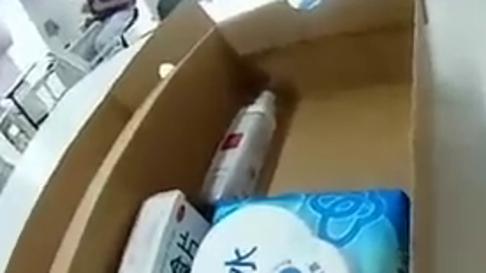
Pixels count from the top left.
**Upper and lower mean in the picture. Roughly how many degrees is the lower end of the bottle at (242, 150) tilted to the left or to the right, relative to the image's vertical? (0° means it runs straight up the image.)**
26 degrees left

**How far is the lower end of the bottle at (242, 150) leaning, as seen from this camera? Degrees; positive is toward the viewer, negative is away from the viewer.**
39

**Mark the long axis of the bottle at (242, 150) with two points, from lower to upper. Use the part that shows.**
(215, 209) and (273, 93)

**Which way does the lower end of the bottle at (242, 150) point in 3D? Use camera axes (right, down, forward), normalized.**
(-0.35, 0.68, -0.64)

